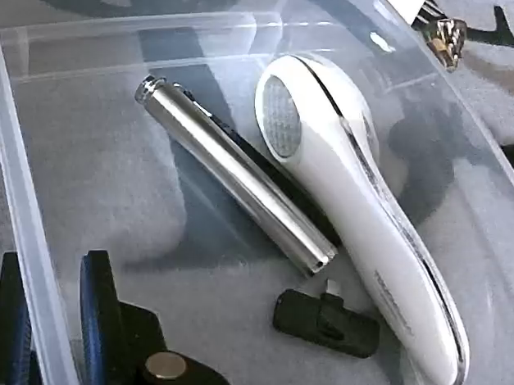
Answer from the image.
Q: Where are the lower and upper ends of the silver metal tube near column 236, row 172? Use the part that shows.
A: column 323, row 268 and column 144, row 80
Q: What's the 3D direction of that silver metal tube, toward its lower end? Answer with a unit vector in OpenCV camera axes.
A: [0.69, 0.71, -0.13]
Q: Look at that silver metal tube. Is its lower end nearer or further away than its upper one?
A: nearer
